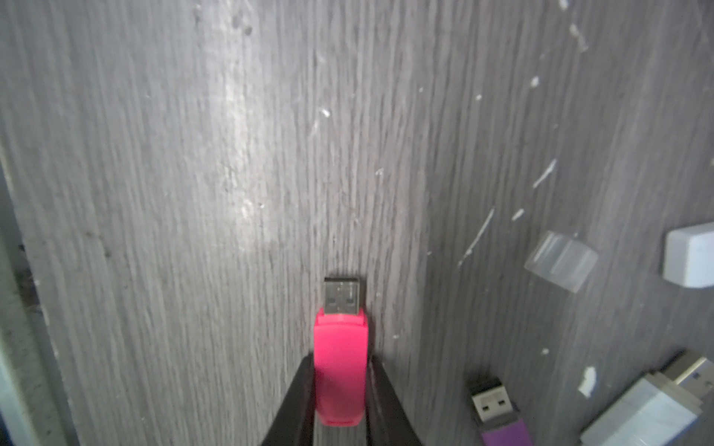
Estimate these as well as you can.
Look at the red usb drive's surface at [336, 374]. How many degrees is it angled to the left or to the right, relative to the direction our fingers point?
Left by 3 deg
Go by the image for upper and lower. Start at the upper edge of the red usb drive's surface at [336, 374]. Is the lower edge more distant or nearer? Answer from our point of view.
More distant
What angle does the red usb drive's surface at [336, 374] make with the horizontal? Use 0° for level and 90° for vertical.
2 deg
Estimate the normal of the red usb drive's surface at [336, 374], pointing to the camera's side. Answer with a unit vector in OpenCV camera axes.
[-0.01, 0.22, -0.98]
